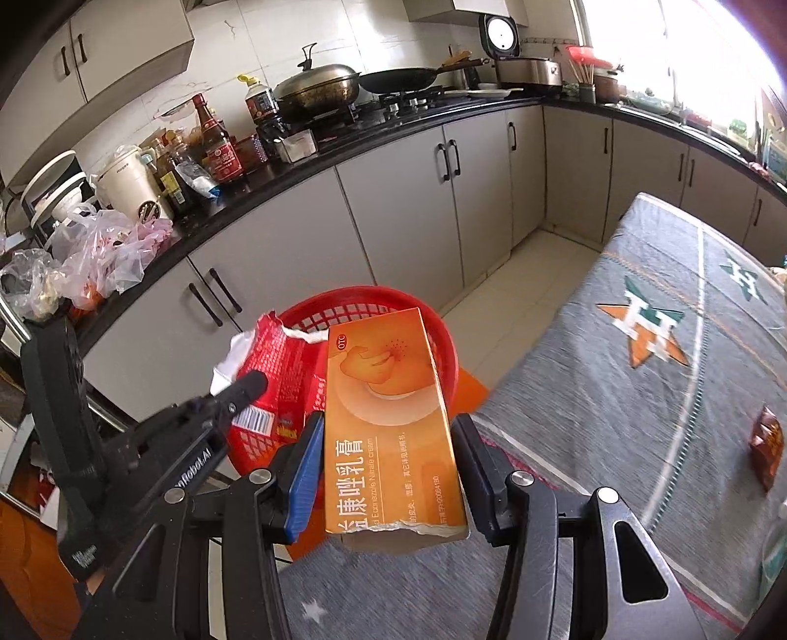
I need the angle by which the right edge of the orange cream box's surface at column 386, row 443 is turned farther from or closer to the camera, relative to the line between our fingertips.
closer by 6 degrees
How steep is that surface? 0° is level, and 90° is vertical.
8 degrees
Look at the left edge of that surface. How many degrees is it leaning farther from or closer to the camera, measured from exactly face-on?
farther by 7 degrees
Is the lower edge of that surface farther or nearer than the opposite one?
nearer
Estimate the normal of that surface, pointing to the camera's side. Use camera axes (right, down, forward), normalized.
(-0.10, -0.75, -0.66)
